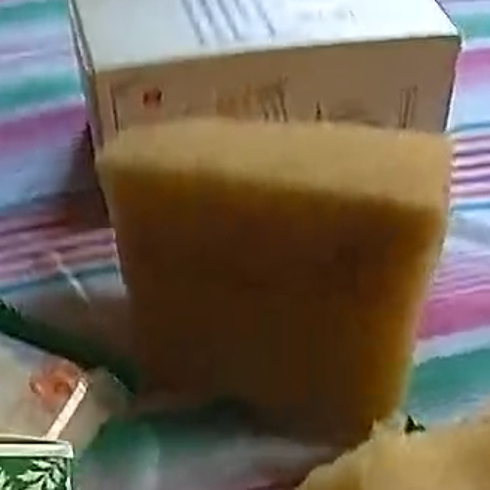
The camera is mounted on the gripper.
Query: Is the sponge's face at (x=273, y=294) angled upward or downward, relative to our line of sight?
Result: Down
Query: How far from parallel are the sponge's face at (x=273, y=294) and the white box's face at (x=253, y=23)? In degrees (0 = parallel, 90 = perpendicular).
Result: 73°
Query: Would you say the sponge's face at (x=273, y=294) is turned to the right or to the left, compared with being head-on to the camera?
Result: Left
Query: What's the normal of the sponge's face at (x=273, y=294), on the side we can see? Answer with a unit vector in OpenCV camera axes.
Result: (-0.26, 0.47, -0.84)
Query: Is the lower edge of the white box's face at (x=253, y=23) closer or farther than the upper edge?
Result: Closer
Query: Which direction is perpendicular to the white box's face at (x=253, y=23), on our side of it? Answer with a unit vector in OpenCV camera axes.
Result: (0.03, -0.67, -0.74)
